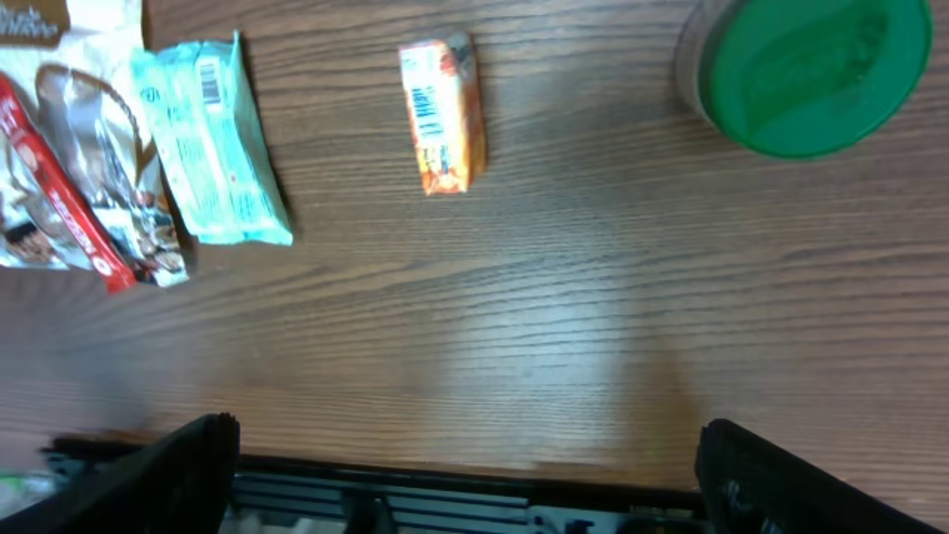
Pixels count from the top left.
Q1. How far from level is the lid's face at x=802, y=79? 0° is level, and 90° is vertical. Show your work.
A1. Normal (right, down, forward): [-0.34, 0.49, -0.80]
Up: [-0.23, 0.43, -0.87]
Result: 8°

